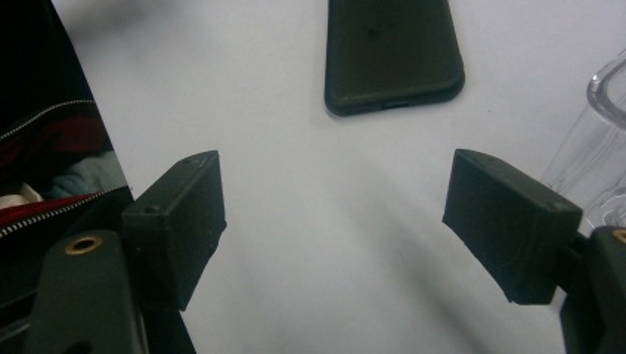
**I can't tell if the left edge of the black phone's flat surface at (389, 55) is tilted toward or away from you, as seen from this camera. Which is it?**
away from me

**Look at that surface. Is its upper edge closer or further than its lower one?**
further

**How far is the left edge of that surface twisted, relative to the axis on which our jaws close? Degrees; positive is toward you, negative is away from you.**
-18

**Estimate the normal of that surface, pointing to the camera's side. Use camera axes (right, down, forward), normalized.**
(-0.31, -0.44, -0.84)

